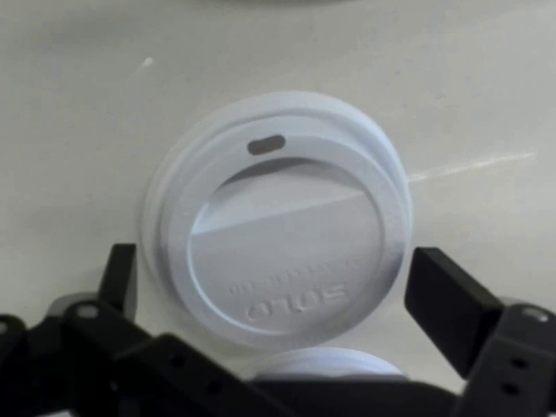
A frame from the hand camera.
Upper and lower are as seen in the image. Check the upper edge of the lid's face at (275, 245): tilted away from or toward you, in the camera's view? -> Toward me.
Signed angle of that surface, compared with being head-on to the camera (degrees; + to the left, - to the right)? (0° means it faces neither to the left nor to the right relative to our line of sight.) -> -8
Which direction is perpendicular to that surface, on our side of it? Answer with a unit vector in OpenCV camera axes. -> [0.14, 0.26, -0.95]
